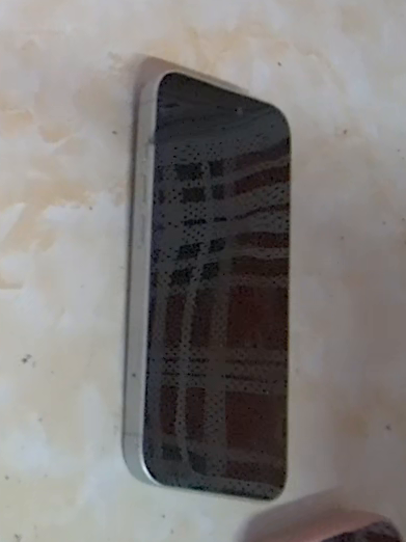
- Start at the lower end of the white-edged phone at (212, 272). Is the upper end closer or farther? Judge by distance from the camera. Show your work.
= Ends: upper (217, 55); lower (206, 494)
Axis, lower to upper (right, down, forward): x=0.04, y=-0.98, z=0.19
Result: Farther.
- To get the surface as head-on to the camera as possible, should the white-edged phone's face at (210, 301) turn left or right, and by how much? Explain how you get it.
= Normal (right, down, forward): x=0.77, y=-0.09, z=-0.63
Result: Turn it left by 51 degrees.
